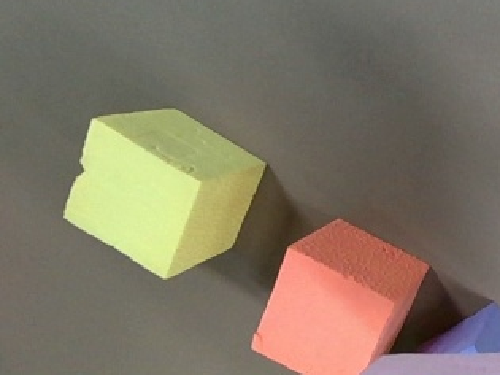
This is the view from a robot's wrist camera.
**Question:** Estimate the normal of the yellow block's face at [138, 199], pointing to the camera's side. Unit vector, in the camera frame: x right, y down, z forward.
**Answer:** x=-0.50, y=0.19, z=-0.84

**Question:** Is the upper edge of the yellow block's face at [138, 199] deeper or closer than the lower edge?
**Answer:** closer

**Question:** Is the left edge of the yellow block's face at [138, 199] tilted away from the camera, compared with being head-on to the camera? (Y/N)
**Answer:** Y

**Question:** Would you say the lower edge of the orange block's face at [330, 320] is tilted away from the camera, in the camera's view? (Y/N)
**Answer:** Y

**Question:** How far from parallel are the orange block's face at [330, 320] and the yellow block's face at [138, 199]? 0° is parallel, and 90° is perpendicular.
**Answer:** 2°

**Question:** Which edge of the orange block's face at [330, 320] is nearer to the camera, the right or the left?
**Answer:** right

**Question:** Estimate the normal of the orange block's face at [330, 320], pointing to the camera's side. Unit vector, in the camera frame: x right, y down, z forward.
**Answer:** x=-0.53, y=0.19, z=-0.83

